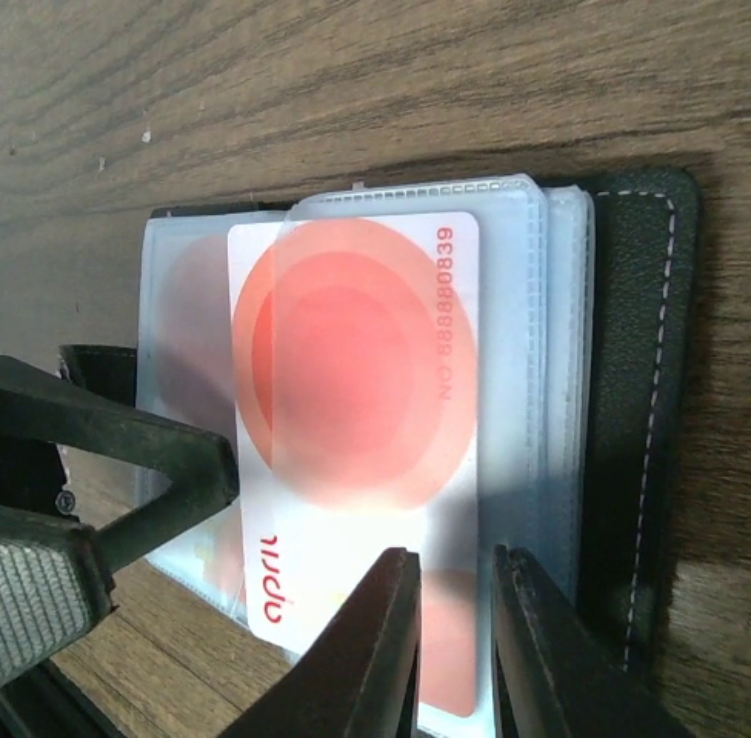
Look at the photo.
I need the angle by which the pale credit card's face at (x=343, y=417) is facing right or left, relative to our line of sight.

Left by 42 degrees

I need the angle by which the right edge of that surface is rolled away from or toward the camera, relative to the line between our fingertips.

Toward by 31 degrees

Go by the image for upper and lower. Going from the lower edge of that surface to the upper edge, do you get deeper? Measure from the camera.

No

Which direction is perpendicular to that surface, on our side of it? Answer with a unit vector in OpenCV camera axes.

(-0.63, 0.12, -0.77)

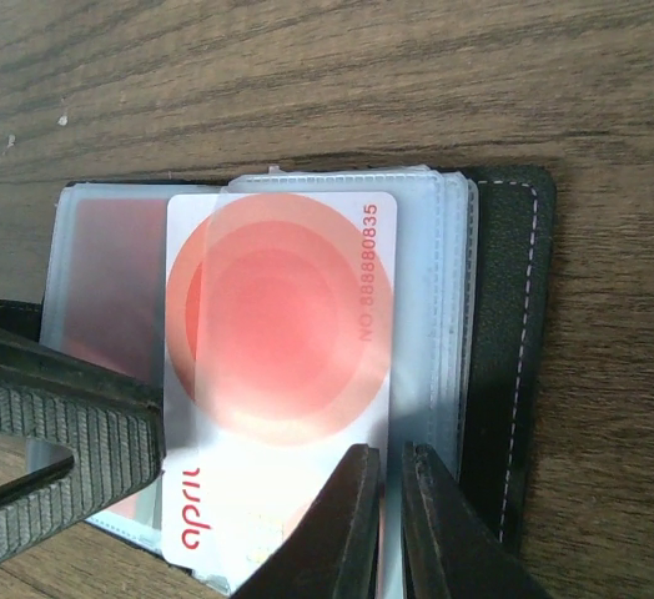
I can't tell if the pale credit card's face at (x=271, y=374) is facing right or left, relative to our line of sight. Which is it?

Left

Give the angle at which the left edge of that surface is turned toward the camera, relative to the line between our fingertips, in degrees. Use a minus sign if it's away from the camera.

-20

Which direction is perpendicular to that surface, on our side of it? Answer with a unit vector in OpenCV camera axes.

(-0.46, 0.02, -0.89)

